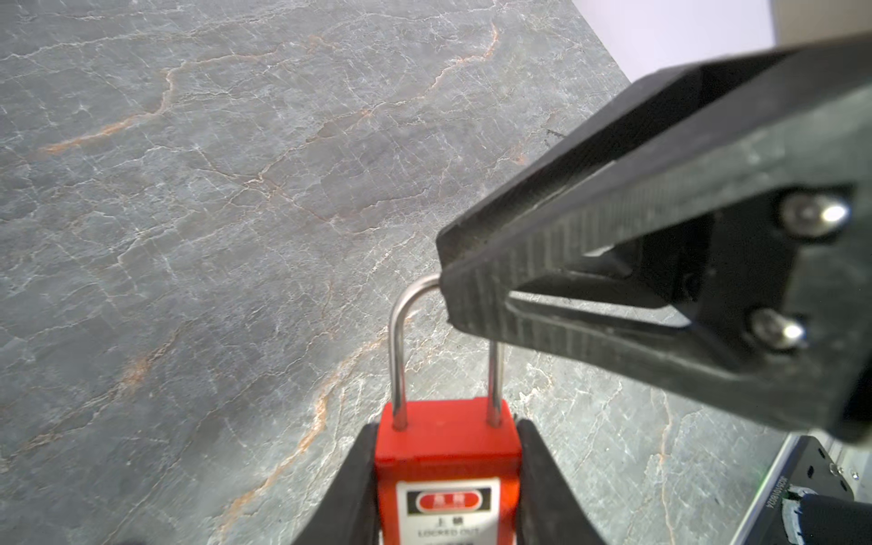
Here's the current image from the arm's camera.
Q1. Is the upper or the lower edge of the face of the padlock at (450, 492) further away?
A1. lower

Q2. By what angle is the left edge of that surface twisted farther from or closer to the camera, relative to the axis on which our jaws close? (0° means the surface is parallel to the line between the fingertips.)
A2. closer by 2°

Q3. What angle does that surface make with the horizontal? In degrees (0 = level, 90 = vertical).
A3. 39°

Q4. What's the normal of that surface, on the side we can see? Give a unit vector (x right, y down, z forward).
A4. [0.02, 0.26, -0.97]

